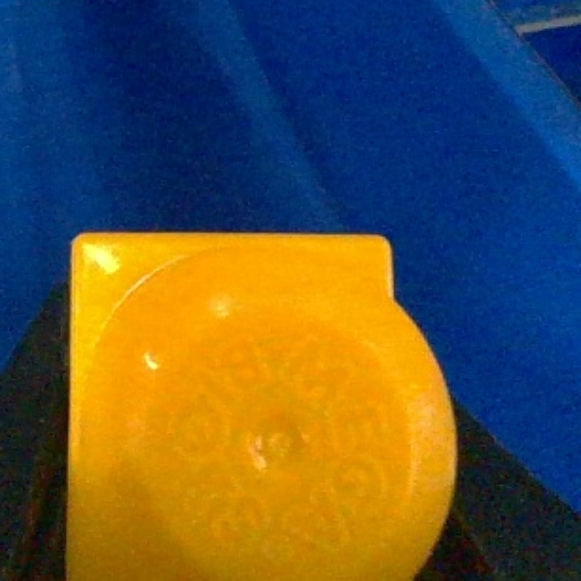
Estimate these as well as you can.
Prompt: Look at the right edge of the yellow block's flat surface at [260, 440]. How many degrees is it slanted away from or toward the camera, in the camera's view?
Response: away from the camera by 5 deg

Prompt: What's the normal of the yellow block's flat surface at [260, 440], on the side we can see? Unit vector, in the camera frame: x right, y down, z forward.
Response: x=0.12, y=-0.09, z=-0.99

